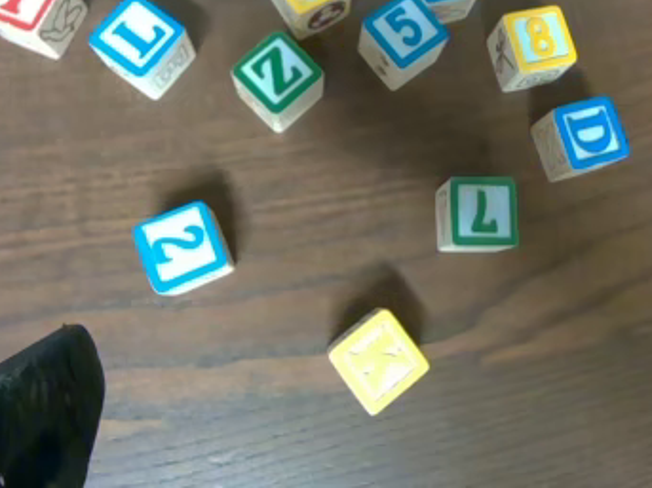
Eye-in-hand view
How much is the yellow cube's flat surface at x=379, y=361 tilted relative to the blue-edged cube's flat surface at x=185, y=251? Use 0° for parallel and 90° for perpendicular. 2°
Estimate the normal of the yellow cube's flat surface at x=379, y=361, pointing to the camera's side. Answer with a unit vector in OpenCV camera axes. (-0.01, -0.08, -1.00)
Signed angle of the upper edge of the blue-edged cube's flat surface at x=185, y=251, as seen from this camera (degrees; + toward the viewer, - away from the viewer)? -5
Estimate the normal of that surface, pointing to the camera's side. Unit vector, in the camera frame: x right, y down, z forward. (0.02, -0.09, -1.00)
